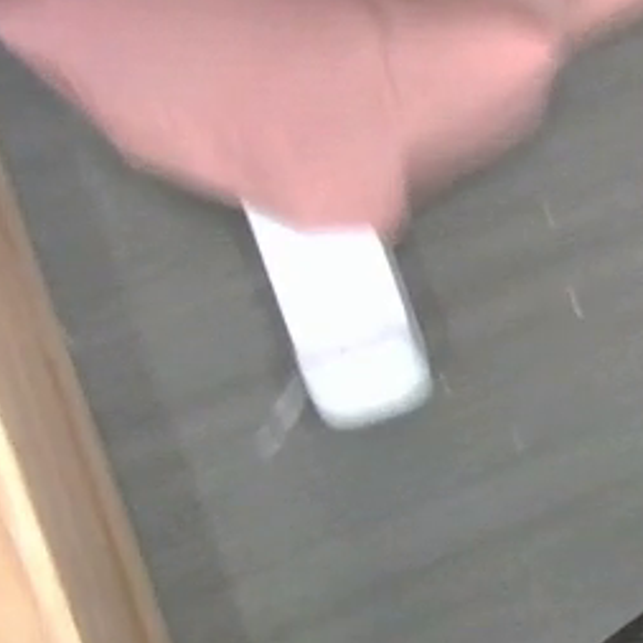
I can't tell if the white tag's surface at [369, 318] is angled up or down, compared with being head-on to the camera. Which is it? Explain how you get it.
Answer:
Normal (right, down, forward): [-0.21, -0.40, -0.89]
Result: Up.
